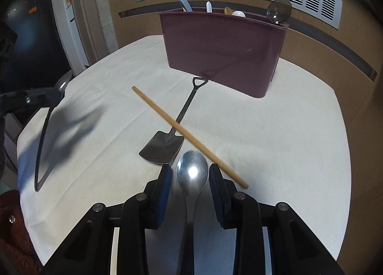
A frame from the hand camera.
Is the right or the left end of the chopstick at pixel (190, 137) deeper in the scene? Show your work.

Ends: left (132, 86); right (248, 187)
Axis, right to left (right, down, forward): x=-0.67, y=-0.58, z=0.47
Result: the left end

